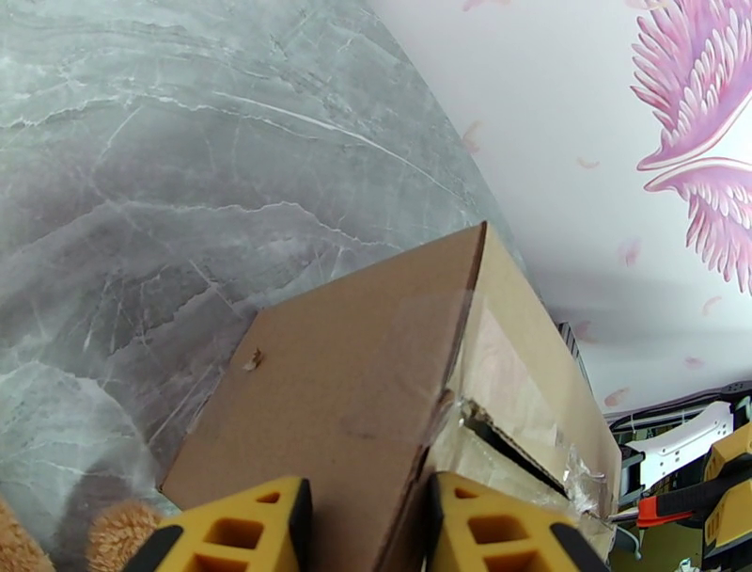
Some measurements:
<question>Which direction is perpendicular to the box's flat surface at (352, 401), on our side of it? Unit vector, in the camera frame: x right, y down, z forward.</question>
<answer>[-0.65, -0.63, -0.42]</answer>
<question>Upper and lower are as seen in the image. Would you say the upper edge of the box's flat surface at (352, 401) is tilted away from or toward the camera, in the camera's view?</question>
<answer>Away.</answer>
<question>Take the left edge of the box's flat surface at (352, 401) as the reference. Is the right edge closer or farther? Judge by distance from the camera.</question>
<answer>Closer.</answer>
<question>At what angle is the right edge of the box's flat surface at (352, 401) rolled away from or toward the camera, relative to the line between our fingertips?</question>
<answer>41 degrees toward.</answer>
